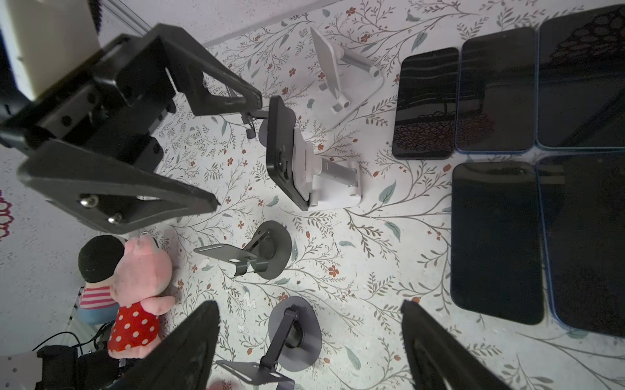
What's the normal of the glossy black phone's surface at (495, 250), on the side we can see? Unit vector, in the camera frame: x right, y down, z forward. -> [-0.47, -0.24, -0.85]
